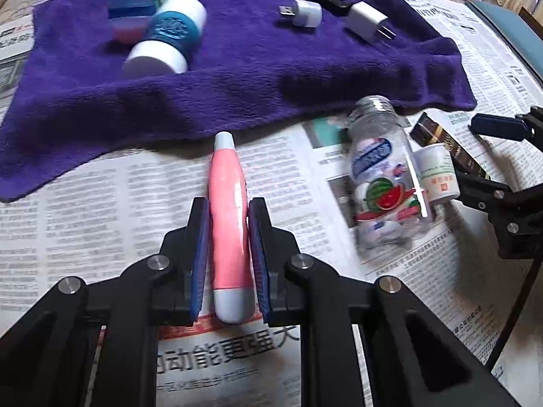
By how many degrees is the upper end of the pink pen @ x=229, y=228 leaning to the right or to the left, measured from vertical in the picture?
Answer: left by 4°
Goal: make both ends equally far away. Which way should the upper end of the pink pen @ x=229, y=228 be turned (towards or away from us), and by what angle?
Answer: turn it towards us by 18°
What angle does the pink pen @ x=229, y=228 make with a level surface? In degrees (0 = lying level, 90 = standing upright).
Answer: 2°
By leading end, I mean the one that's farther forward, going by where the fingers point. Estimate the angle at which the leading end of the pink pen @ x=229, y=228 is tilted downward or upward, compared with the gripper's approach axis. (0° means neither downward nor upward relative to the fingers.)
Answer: up by 40°
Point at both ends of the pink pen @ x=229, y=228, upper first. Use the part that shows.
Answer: x=222, y=131 and x=237, y=323
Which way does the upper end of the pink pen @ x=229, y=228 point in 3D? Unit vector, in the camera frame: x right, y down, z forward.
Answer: (-0.14, -0.93, 0.34)
